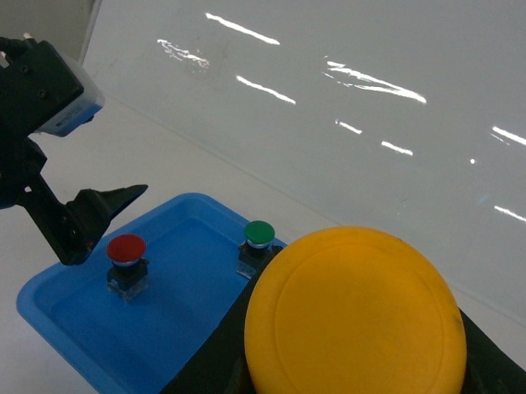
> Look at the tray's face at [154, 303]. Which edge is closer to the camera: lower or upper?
Lower.
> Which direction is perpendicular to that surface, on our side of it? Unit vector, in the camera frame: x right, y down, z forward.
x=0.15, y=-0.78, z=-0.60
